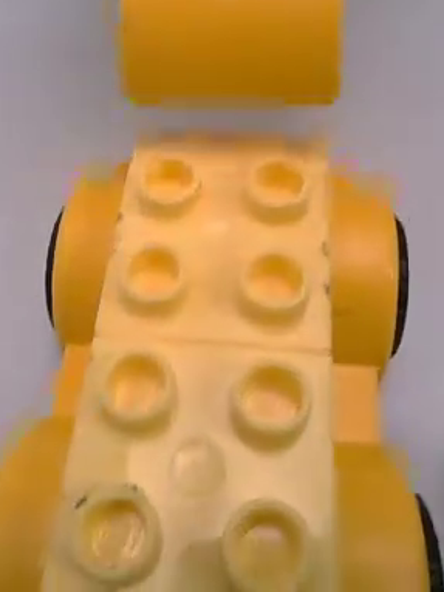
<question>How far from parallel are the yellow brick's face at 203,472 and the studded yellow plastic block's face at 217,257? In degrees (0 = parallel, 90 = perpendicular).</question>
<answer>1°</answer>
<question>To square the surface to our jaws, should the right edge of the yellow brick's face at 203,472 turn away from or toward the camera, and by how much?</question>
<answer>turn it 3° away from the camera</answer>
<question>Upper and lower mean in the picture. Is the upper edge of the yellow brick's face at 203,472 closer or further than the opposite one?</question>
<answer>further</answer>
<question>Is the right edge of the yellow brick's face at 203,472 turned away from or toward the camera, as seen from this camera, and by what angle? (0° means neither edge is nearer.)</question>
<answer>3° toward the camera</answer>
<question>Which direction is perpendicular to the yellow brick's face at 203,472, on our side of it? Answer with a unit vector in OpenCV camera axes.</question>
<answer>(-0.03, -0.46, -0.89)</answer>
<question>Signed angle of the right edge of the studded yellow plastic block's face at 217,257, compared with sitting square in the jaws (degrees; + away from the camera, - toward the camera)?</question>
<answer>-3</answer>
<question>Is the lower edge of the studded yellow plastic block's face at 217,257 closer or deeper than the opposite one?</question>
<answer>closer</answer>
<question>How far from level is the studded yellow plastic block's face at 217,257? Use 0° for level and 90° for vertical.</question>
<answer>2°</answer>
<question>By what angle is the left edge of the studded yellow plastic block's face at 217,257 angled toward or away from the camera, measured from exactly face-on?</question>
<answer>3° away from the camera</answer>
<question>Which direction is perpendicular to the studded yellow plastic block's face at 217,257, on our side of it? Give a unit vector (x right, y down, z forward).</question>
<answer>(-0.03, -0.44, -0.90)</answer>
